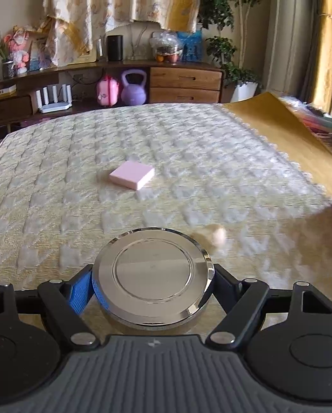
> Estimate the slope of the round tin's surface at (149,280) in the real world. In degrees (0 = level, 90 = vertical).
5°.
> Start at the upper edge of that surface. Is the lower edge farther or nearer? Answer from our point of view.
Nearer.
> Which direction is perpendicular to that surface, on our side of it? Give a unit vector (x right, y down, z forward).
(0.01, -0.72, -0.70)
